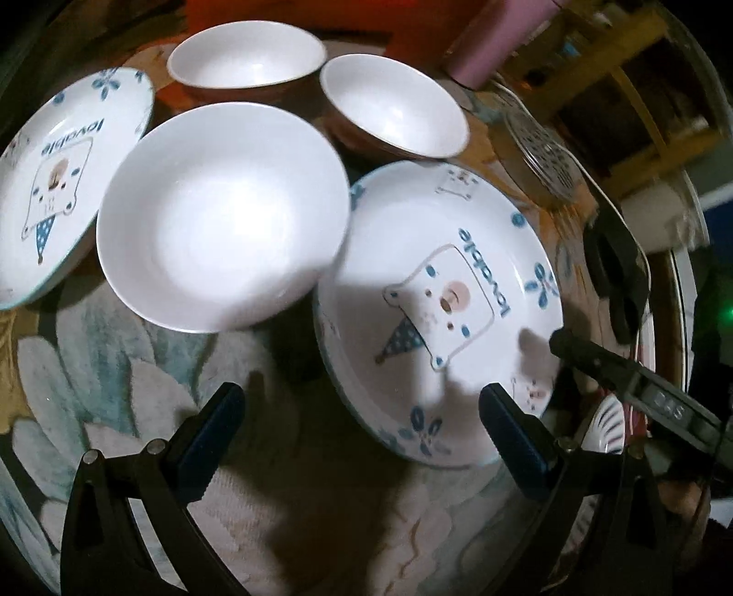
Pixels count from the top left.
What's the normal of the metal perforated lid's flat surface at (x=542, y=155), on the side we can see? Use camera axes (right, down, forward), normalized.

[0.36, -0.24, -0.90]

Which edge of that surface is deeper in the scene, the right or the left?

right

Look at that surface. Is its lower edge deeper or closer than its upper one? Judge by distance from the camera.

closer

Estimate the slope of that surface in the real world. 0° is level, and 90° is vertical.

2 degrees

